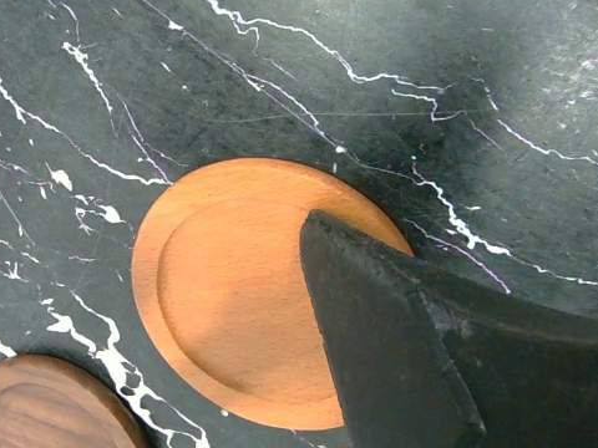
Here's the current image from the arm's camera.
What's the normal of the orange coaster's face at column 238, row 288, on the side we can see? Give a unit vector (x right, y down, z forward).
(-0.19, 0.38, -0.90)
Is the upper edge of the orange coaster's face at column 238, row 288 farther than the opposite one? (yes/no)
No.
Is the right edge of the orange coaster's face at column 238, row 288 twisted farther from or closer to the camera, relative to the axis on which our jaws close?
Closer.
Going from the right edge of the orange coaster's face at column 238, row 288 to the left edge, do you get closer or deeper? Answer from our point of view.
Deeper.
